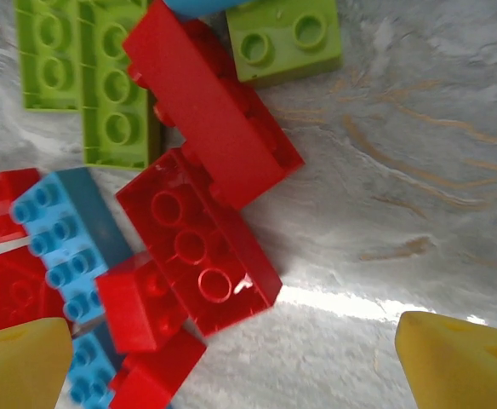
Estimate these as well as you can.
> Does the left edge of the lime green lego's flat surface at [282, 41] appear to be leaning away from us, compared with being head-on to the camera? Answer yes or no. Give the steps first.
Normal (right, down, forward): x=-0.25, y=0.26, z=-0.93
Result: Yes.
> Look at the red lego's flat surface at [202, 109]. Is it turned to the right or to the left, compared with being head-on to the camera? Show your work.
Normal (right, down, forward): x=-0.33, y=0.23, z=-0.92
Result: Left.
